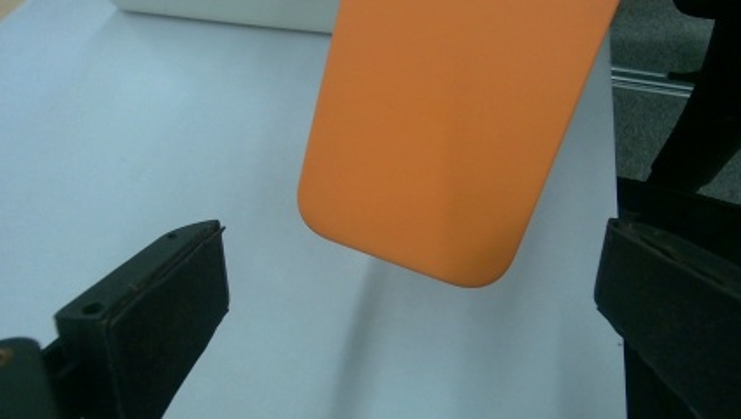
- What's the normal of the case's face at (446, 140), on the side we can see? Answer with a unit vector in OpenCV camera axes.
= x=-0.25, y=0.20, z=-0.95
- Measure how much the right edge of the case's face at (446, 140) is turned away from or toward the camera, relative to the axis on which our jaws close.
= 14° toward.
